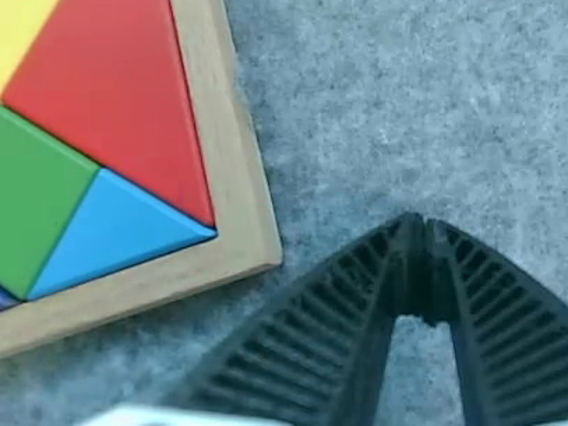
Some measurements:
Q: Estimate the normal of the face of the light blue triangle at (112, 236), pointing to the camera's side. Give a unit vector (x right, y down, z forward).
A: [-0.40, -0.04, -0.92]
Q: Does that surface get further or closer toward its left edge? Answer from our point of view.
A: further
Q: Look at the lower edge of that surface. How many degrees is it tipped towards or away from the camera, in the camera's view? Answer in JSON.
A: {"direction": "towards", "degrees": 2}
